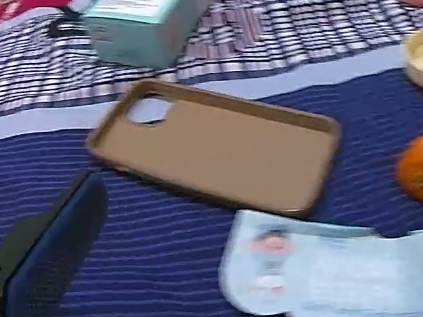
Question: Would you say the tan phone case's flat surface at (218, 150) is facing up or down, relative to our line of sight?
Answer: up

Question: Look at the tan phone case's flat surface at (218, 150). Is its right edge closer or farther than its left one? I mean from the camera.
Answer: closer

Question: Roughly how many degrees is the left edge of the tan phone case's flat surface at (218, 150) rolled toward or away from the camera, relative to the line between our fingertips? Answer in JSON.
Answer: {"direction": "away", "degrees": 5}

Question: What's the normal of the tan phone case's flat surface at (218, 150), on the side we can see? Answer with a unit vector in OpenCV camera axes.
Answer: (-0.17, -0.65, -0.74)

